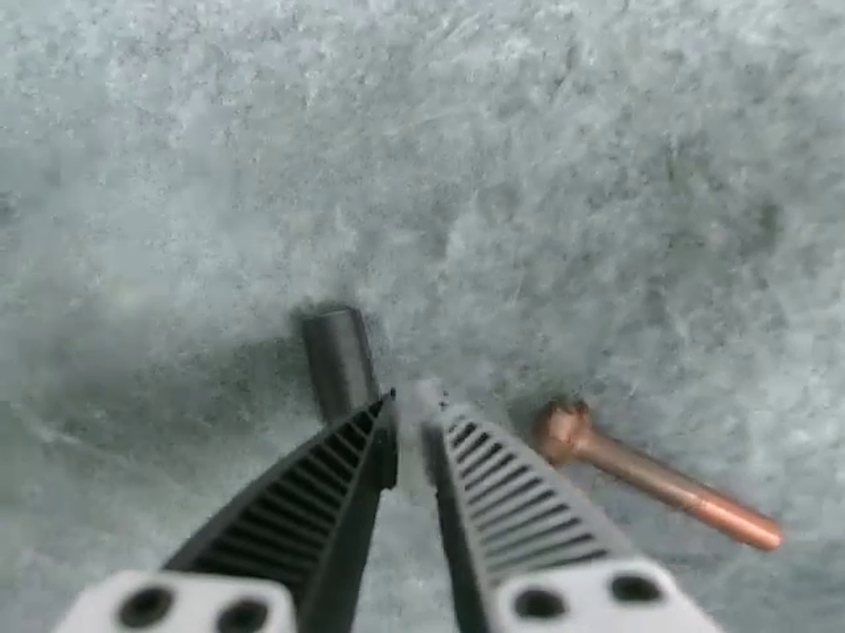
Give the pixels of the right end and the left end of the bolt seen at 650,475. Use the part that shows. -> 780,542 and 539,417
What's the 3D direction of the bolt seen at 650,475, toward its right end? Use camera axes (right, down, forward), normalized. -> [0.89, 0.46, -0.04]
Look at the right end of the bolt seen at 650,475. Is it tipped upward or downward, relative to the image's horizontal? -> Down.
